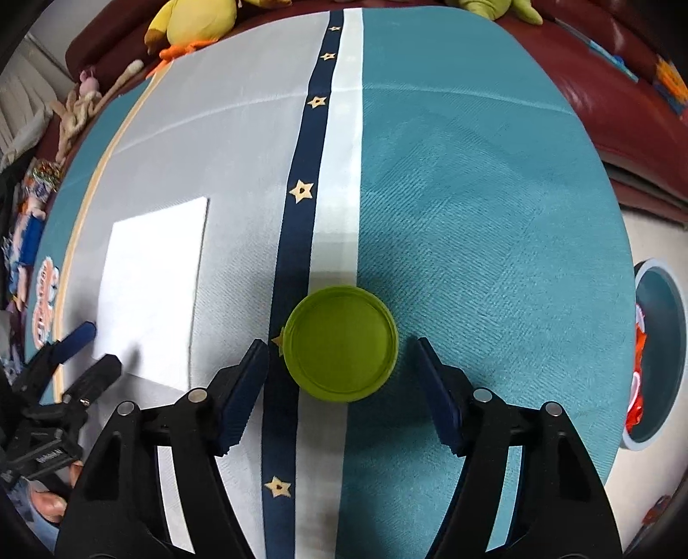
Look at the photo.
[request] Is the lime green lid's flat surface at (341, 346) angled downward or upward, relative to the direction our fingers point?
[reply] Upward
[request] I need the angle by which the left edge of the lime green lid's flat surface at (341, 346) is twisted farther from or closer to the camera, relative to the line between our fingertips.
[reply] 10° farther from the camera
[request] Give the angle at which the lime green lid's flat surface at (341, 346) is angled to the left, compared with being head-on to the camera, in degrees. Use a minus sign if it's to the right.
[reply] 9
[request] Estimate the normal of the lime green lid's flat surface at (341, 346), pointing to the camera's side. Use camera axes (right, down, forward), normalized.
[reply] (-0.16, -0.22, -0.96)
